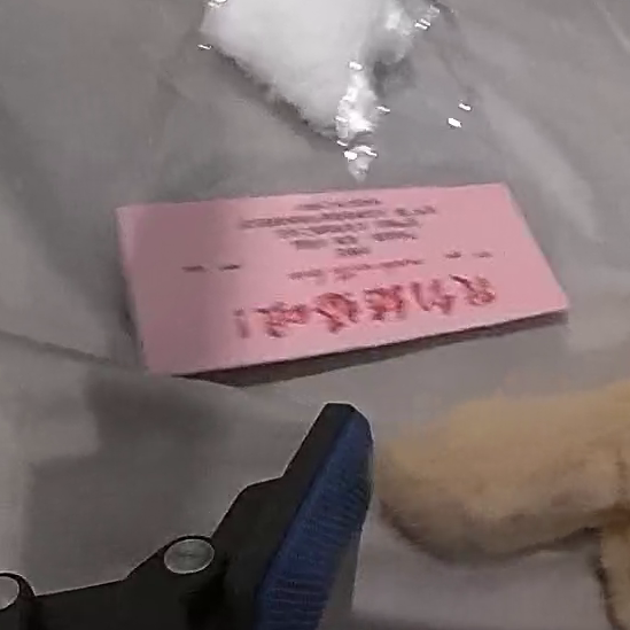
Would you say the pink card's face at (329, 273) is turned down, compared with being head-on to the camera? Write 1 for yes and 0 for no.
0
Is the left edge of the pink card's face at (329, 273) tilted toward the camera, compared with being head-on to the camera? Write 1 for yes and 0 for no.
1
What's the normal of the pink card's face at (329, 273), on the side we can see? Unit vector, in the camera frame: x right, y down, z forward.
(0.23, -0.51, -0.83)
